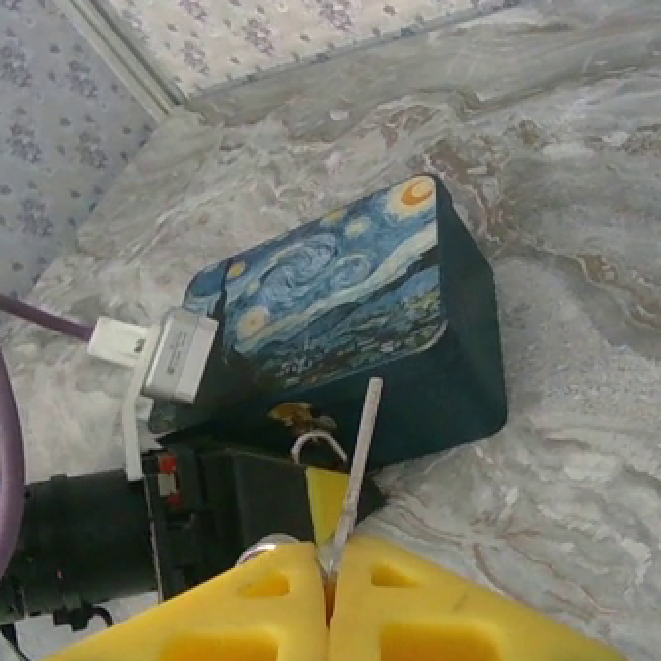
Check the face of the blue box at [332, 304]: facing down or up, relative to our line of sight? Up
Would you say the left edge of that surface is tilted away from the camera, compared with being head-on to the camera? Yes
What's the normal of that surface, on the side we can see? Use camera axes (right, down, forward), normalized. x=-0.53, y=-0.59, z=-0.61
